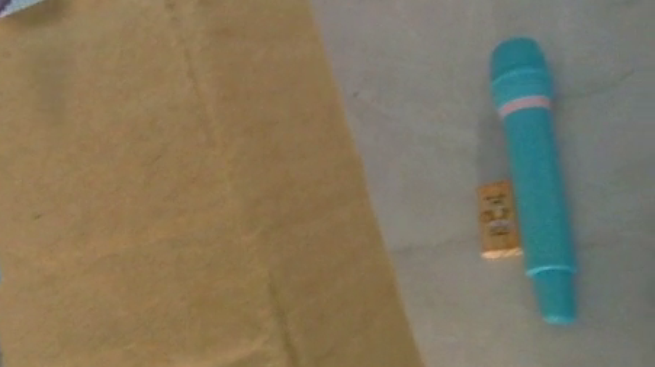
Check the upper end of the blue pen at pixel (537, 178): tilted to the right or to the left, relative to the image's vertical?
left
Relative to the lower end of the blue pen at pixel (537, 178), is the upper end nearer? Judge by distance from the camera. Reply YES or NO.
NO
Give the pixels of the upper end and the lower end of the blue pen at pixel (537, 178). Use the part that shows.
(514, 38) and (558, 322)
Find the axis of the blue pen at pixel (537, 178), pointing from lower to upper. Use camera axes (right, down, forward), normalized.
(-0.02, -0.93, 0.37)
